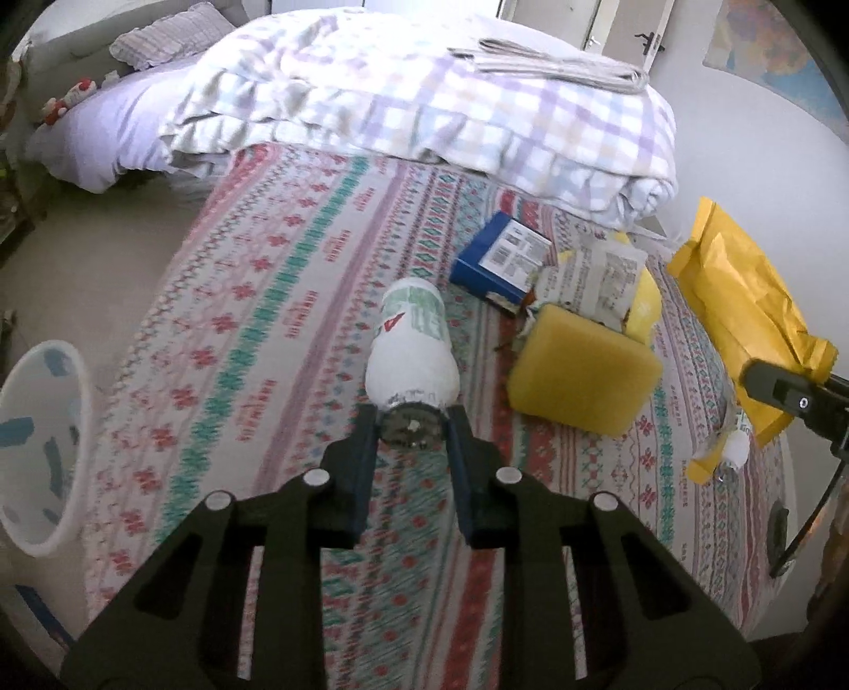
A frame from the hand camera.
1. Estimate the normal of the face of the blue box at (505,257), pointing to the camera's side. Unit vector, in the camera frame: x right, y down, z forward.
[0.18, -0.52, -0.84]
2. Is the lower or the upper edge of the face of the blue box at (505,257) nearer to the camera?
lower
